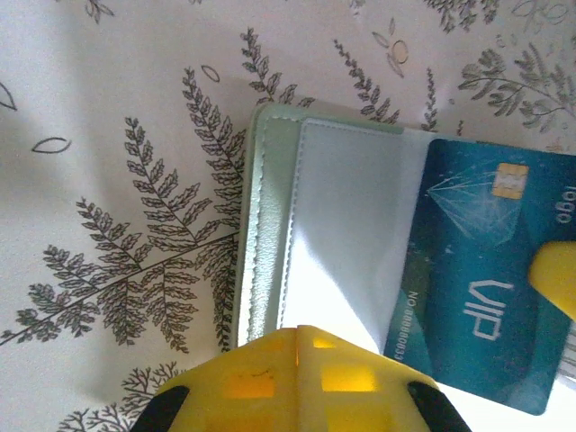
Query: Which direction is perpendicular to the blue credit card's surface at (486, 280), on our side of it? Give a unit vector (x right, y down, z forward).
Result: x=-0.38, y=0.04, z=-0.92
